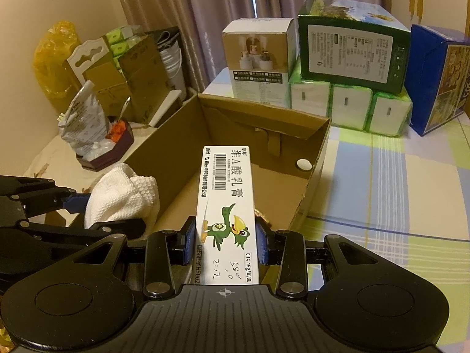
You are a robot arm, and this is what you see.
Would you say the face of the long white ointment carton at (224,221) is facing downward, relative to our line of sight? no
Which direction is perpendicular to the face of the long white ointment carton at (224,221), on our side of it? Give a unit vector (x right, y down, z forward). x=0.02, y=-0.65, z=-0.76
